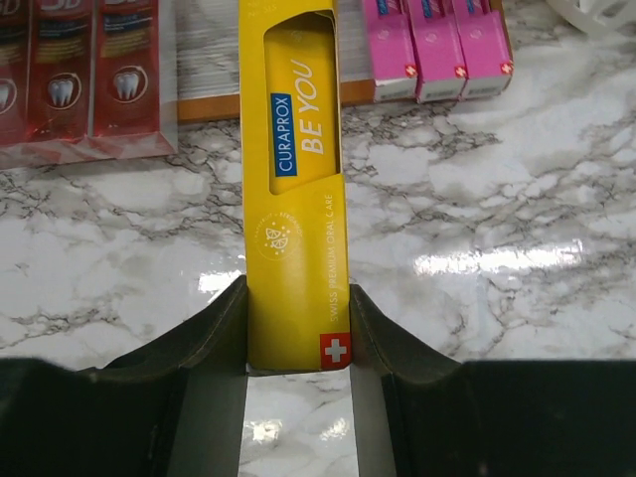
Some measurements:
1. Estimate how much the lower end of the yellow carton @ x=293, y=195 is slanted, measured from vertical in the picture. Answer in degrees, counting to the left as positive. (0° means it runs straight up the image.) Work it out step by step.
Ends: lower x=301, y=371; upper x=285, y=0
Result: -3
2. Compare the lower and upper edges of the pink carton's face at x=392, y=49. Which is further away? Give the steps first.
Normal (right, down, forward): x=-0.05, y=-0.21, z=-0.98
Result: Upper.
